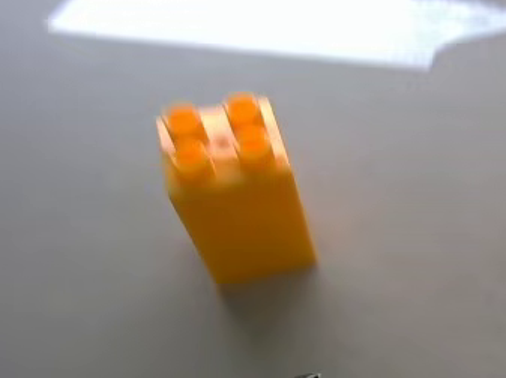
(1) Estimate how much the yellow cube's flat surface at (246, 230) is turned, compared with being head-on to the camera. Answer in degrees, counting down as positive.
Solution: 38
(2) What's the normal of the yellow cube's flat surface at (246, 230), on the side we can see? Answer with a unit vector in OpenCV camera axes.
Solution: (0.02, 0.57, -0.82)
